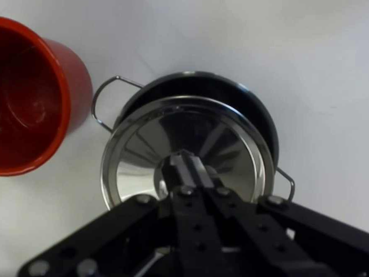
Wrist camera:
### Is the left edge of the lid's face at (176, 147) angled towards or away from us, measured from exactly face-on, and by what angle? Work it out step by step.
Normal (right, down, forward): [0.10, 0.28, -0.96]
Result: towards us by 4 degrees

